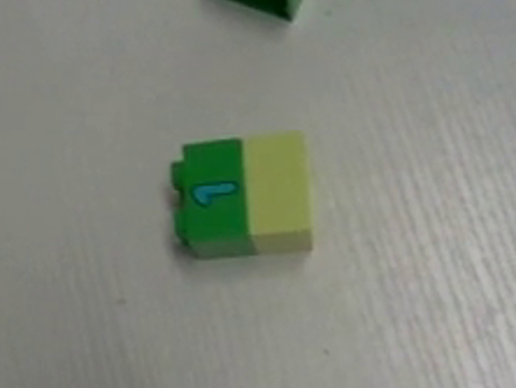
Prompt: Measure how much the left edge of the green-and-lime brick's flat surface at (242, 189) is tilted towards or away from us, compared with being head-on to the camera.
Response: Away by 5 deg

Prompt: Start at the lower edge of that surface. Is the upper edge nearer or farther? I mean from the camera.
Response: Farther

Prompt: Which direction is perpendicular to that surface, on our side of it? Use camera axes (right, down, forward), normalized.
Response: (-0.08, -0.26, -0.96)

